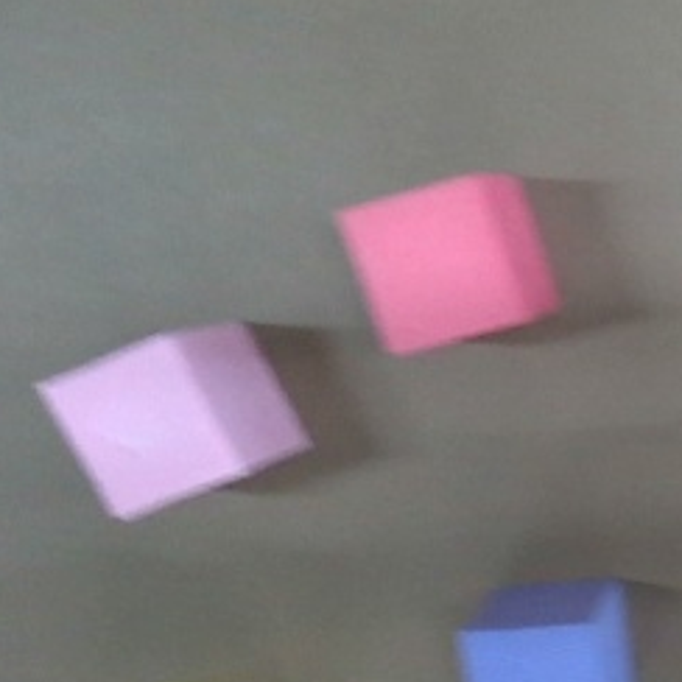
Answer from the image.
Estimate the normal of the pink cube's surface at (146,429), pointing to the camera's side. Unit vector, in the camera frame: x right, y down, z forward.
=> (-0.37, 0.16, -0.91)
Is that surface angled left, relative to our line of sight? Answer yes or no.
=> Yes.
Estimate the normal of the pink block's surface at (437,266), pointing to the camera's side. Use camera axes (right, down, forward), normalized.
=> (-0.39, 0.15, -0.91)
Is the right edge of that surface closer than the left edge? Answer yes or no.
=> Yes.
